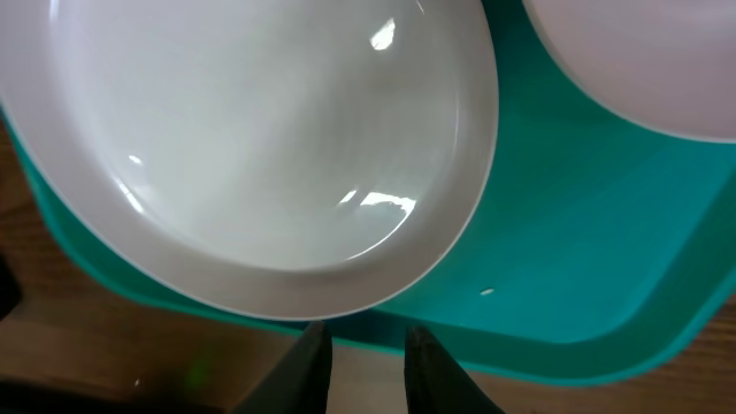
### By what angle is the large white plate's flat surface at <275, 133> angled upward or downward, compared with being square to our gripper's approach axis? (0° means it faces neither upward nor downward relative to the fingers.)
Down by 3 deg

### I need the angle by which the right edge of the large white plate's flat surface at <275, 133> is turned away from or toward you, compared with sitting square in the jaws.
Toward by 9 deg

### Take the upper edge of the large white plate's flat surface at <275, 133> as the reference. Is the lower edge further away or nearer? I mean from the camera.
Further away

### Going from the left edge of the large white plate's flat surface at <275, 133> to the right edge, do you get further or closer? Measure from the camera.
Closer

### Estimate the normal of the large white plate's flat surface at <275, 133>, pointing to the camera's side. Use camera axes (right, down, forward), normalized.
(-0.16, 0.48, -0.86)

